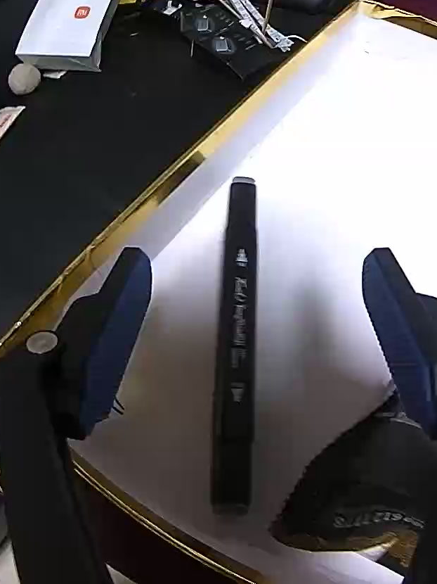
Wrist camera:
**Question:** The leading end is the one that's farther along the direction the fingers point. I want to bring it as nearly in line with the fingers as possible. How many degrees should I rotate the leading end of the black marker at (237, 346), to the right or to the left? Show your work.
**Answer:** Ends: upper (244, 177); lower (231, 512)
Axis, lower to upper (right, down, forward): [0.07, -0.90, 0.43]
Fingers: [0.07, -0.57, 0.82]
Result: Turn it 1° to the left.

